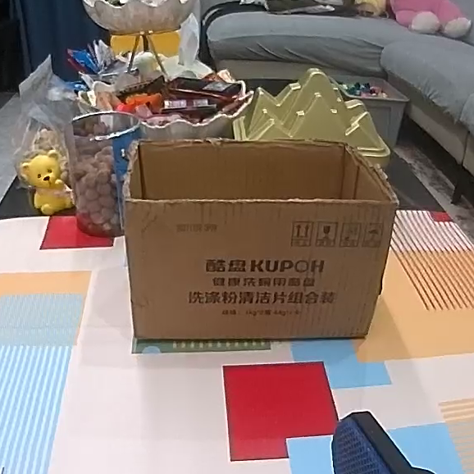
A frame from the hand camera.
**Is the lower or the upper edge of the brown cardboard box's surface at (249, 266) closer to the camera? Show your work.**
Normal (right, down, forward): [0.07, 0.52, -0.85]
Result: the upper edge

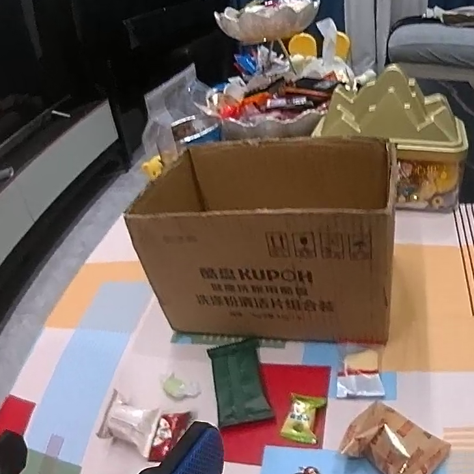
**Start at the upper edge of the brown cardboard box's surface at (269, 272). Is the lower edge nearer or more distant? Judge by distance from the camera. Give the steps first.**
Normal (right, down, forward): [-0.32, 0.60, -0.73]
Result: more distant

